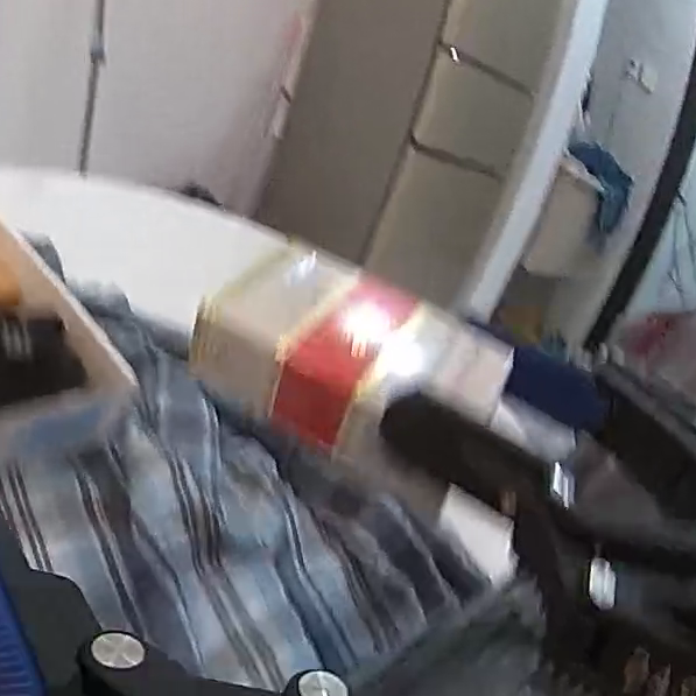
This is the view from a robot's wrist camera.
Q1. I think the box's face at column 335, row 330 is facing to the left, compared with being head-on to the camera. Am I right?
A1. no

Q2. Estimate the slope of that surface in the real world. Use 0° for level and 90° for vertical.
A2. 15°

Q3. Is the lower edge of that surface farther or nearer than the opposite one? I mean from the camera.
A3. nearer

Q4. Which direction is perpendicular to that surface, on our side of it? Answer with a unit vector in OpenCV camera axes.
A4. [0.25, -0.78, -0.57]

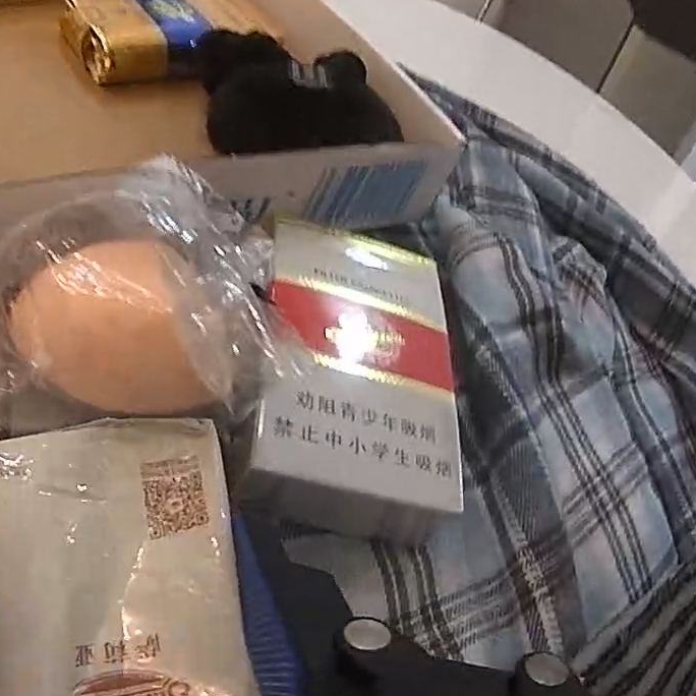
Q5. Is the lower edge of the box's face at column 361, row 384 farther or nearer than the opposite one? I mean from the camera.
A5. nearer

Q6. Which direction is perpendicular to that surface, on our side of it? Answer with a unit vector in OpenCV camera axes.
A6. [0.42, -0.58, -0.70]

